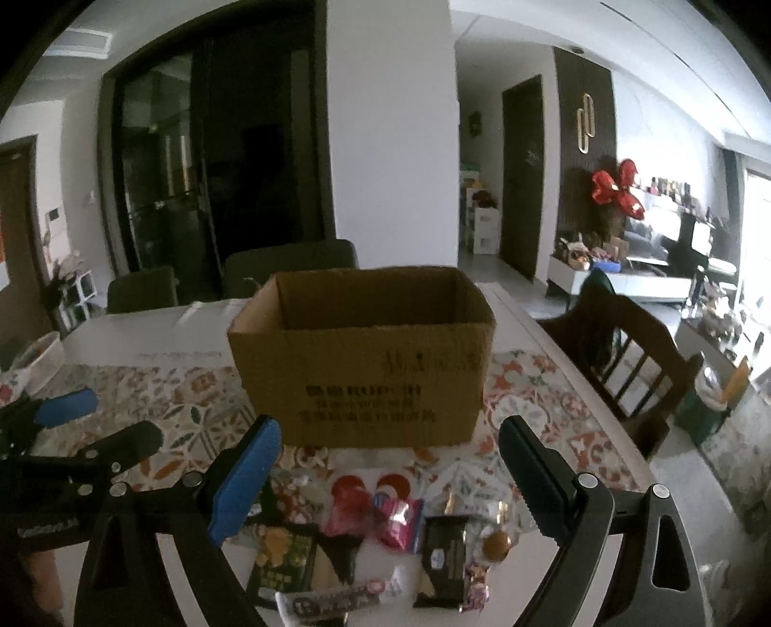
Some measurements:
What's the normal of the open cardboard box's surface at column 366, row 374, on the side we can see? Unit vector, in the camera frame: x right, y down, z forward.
[-0.01, 0.47, -0.88]
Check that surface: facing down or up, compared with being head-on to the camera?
Down.
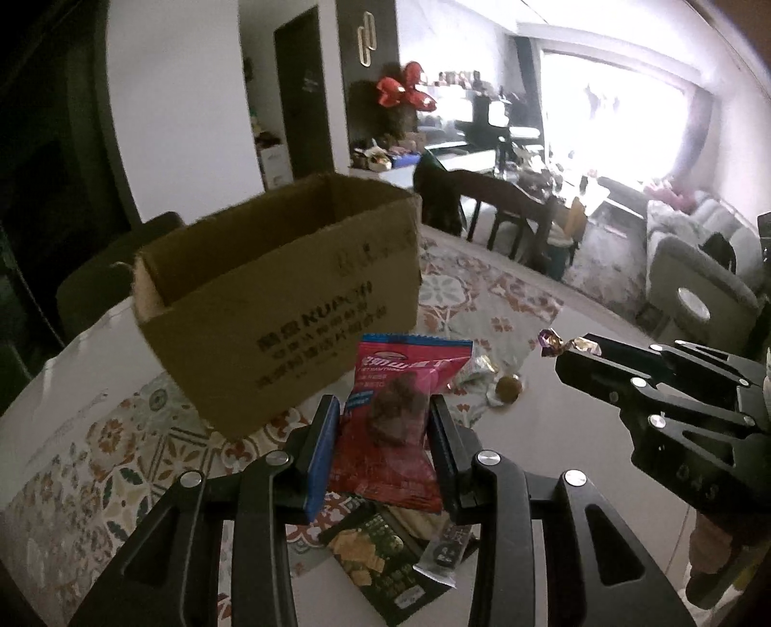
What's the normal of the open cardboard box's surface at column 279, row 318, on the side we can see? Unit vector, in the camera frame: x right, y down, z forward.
[0.65, 0.49, -0.58]
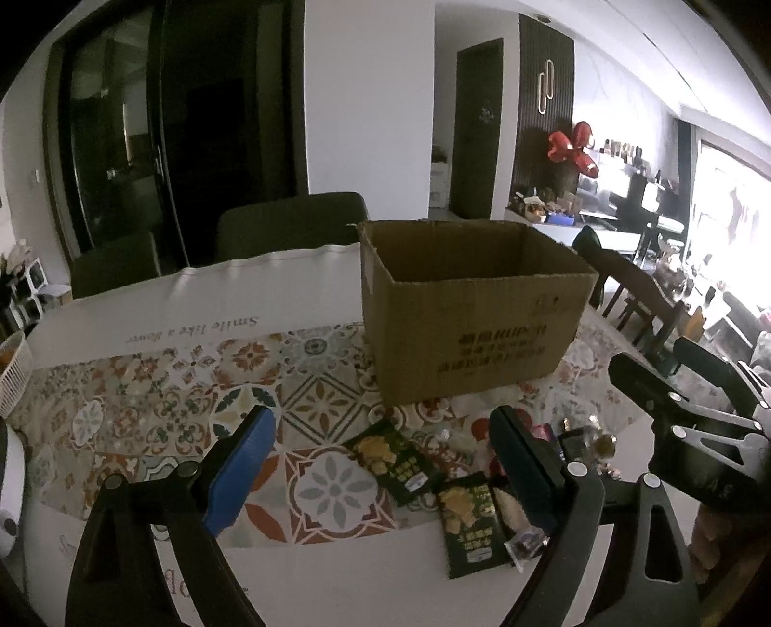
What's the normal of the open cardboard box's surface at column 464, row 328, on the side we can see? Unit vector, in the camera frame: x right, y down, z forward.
[0.19, 0.59, -0.78]
